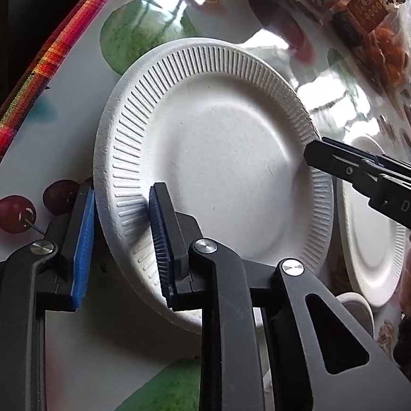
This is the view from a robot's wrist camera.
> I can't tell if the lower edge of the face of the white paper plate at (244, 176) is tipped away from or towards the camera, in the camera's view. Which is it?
towards the camera
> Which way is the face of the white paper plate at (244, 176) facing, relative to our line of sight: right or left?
right
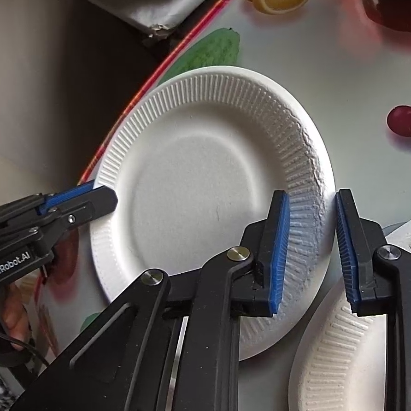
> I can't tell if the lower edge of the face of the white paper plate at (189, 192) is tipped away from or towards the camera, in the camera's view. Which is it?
towards the camera
